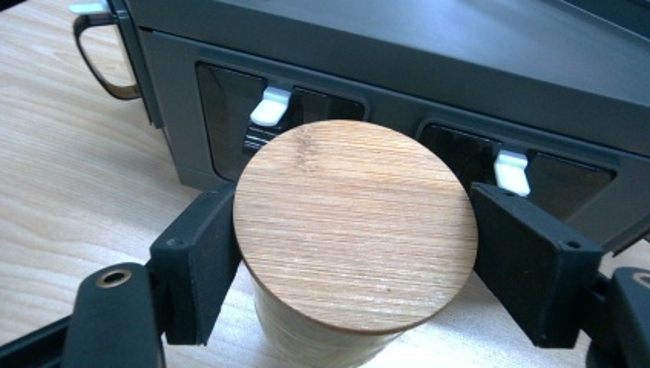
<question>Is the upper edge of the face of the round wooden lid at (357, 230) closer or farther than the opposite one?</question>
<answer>Farther.</answer>
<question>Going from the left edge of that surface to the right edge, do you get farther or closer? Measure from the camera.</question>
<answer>Farther.</answer>
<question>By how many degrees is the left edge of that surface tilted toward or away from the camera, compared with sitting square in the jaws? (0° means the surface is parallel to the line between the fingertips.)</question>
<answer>5 deg toward.</answer>
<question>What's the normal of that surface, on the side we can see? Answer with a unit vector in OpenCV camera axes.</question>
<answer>x=0.09, y=-0.53, z=-0.84</answer>
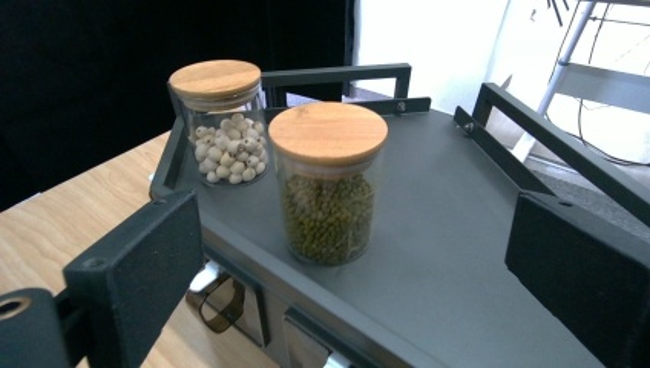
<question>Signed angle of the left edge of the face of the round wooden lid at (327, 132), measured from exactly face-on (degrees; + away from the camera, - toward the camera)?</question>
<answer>0</answer>
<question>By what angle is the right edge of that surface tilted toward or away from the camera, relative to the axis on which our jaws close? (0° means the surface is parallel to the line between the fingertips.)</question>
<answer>1 deg toward.</answer>
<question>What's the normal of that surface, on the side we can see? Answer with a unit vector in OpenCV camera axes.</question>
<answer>x=0.00, y=-0.79, z=-0.61</answer>
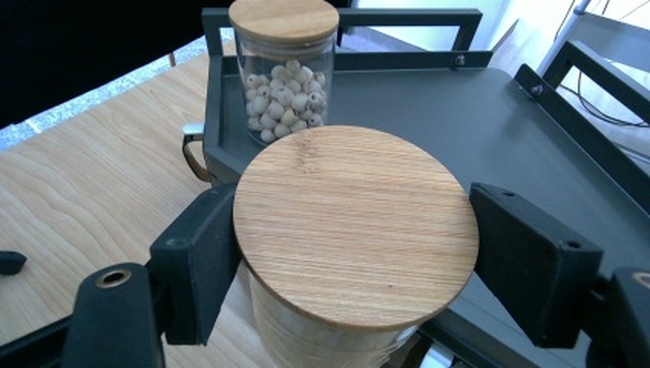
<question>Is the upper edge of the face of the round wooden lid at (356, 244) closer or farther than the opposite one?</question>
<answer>Farther.</answer>
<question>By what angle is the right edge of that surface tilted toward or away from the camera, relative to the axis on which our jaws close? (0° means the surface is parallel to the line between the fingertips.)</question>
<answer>3 deg away.</answer>
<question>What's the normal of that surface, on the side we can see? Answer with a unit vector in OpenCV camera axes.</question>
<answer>x=0.06, y=-0.64, z=-0.77</answer>
